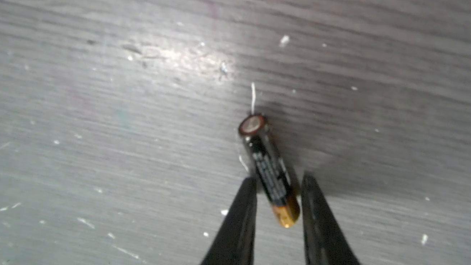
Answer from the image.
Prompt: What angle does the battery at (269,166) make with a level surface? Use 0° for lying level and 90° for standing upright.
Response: 5 degrees.

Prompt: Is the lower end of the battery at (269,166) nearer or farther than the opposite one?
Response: Farther.

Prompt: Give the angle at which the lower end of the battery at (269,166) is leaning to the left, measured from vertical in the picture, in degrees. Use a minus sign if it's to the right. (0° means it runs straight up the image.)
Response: -23

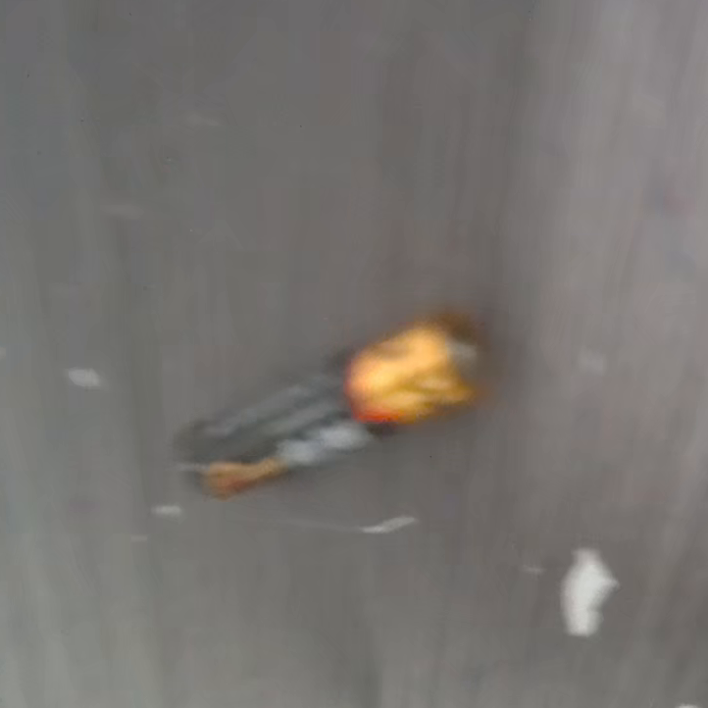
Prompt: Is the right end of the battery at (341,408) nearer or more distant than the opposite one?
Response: Nearer.

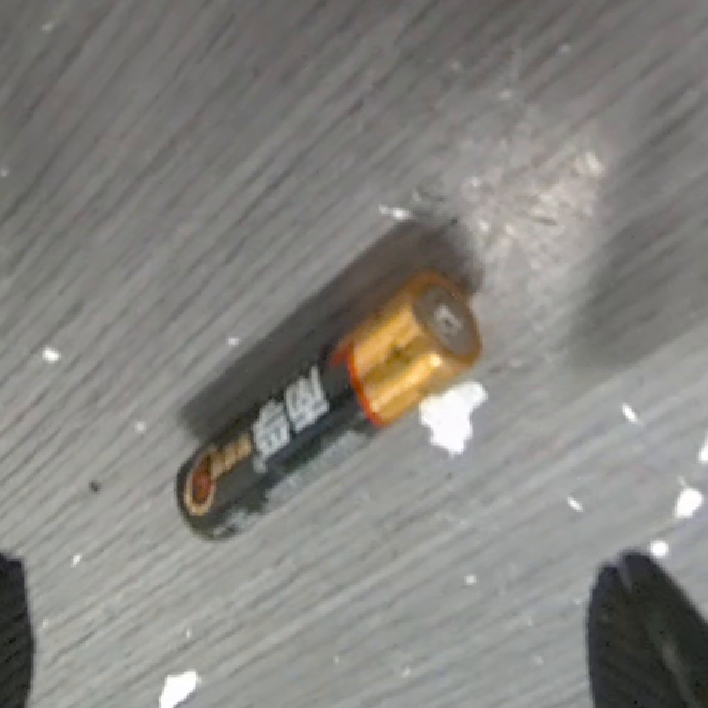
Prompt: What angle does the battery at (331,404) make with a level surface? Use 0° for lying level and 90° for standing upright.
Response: 3 degrees.

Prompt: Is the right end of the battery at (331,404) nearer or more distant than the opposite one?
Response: Nearer.

